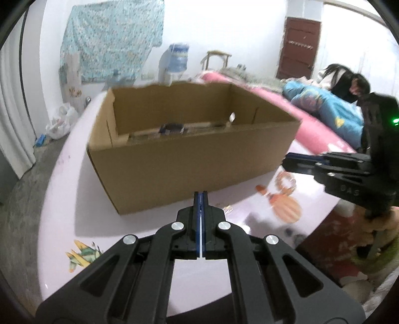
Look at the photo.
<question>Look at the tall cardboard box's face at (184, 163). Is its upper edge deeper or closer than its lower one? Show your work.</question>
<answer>Normal (right, down, forward): [0.39, 0.67, -0.63]
Result: Closer.</answer>
